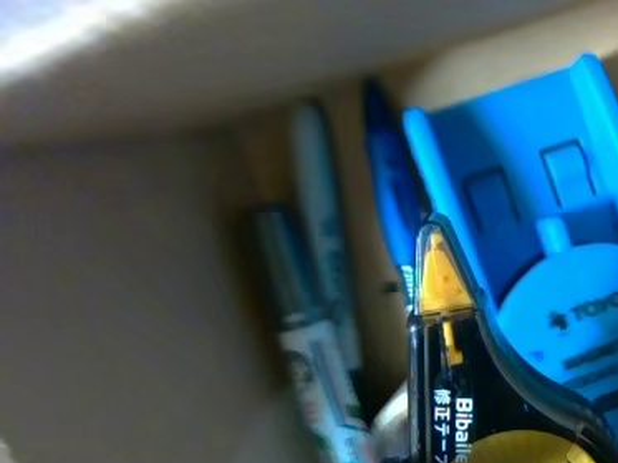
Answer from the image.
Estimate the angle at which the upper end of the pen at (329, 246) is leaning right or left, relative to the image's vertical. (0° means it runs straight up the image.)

Left by 11°

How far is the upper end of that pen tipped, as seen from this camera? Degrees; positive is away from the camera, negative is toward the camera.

-2

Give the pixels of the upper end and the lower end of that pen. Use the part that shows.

(303, 103) and (354, 380)

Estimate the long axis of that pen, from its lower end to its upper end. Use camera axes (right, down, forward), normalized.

(-0.16, -0.99, 0.00)

